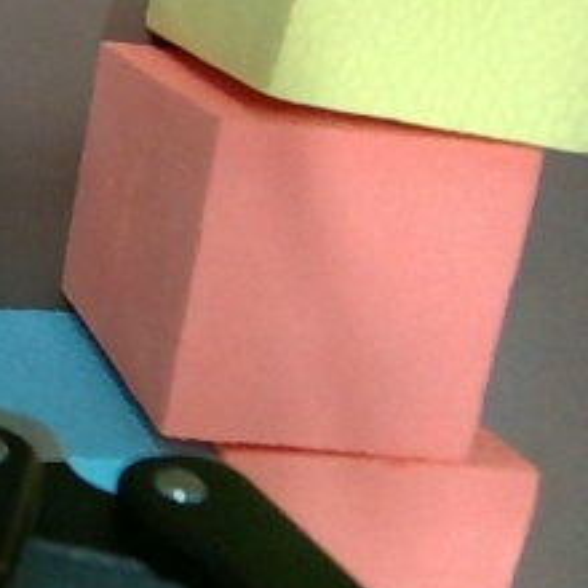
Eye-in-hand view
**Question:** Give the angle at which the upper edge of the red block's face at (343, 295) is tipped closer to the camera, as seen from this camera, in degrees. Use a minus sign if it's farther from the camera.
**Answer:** 28

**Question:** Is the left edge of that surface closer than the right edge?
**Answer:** yes

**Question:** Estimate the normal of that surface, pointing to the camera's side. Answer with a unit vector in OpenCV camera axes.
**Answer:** x=0.45, y=0.42, z=-0.79

